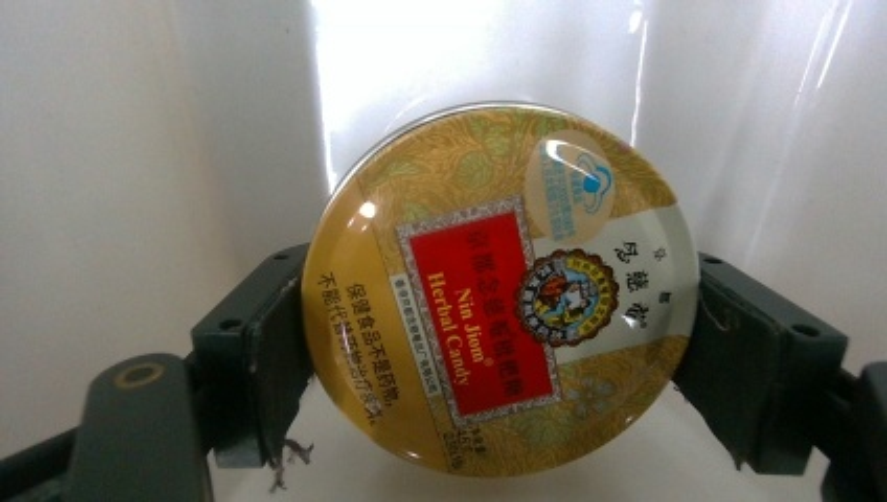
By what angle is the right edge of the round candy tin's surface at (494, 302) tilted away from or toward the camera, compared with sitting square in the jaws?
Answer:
1 degree away
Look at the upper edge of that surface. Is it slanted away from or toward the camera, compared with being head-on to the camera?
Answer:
toward
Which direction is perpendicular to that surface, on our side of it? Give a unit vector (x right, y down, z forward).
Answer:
(0.03, 0.26, -0.96)
